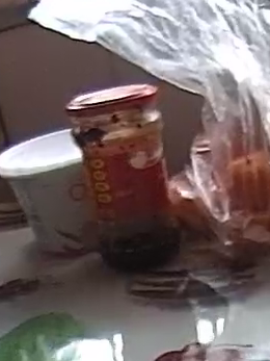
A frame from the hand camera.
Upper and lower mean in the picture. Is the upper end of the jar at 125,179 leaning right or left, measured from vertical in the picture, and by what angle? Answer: left by 9°
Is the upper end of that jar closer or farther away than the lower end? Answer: closer
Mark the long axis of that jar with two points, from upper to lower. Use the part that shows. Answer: 111,88 and 141,271
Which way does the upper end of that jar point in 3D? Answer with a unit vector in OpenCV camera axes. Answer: (-0.15, -0.94, -0.31)
